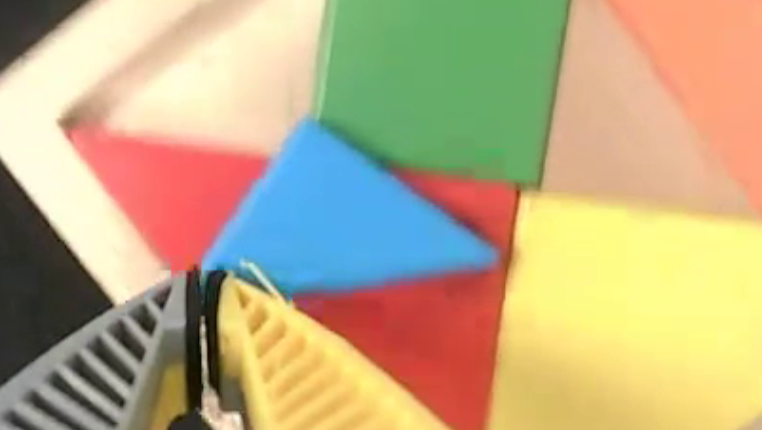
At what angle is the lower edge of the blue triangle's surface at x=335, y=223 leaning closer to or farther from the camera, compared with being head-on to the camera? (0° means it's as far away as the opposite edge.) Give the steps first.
Normal (right, down, forward): x=0.08, y=0.08, z=-0.99
Result: 5 degrees farther
